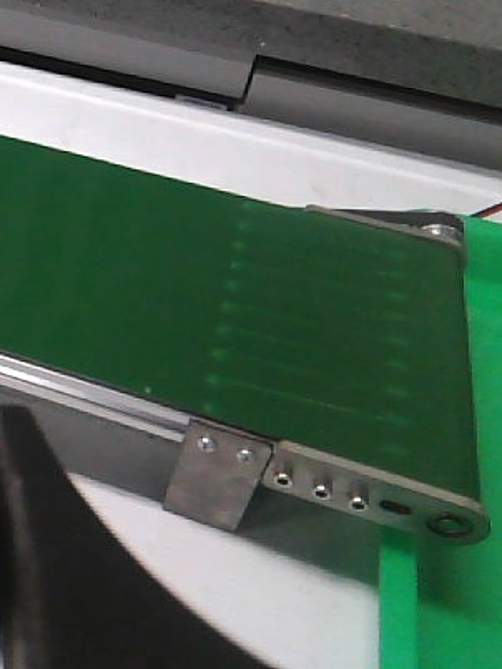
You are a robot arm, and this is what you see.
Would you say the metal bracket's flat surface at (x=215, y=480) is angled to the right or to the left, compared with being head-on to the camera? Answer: to the left
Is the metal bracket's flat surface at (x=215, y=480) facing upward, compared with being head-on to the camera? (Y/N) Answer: N
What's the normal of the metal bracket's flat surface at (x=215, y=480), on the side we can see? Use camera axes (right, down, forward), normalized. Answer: [-0.13, 0.71, -0.69]
